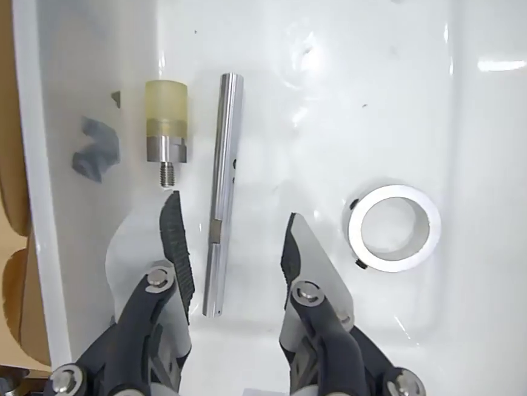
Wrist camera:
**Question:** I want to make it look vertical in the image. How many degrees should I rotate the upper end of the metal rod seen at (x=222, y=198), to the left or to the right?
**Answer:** turn it 5 degrees left

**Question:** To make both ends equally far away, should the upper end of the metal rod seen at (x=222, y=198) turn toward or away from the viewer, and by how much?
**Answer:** turn it 6 degrees away from the viewer

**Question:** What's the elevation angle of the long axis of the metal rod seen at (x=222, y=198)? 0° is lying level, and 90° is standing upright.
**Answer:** 0 degrees

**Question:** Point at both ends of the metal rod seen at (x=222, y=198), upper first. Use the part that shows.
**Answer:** (x=233, y=73) and (x=212, y=317)

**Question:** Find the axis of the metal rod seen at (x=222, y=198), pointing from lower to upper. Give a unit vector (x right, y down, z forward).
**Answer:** (0.10, -0.99, -0.08)

